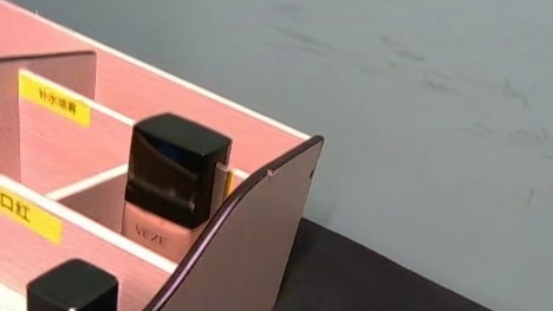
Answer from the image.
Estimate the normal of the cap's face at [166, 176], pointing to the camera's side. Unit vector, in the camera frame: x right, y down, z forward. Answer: (-0.38, 0.30, -0.87)
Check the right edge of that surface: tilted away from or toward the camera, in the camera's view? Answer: toward the camera
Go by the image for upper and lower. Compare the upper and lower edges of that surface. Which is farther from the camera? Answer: the lower edge
